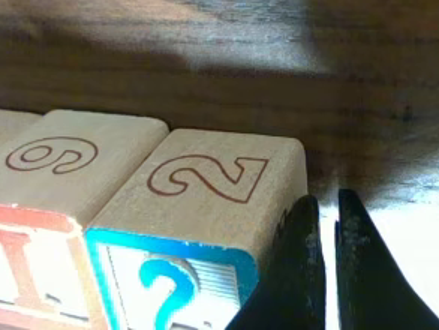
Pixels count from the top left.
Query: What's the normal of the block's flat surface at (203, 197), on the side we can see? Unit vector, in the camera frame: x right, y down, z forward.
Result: [-0.14, -0.79, -0.60]
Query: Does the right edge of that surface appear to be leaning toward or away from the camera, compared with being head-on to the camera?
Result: toward
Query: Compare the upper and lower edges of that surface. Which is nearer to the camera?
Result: lower
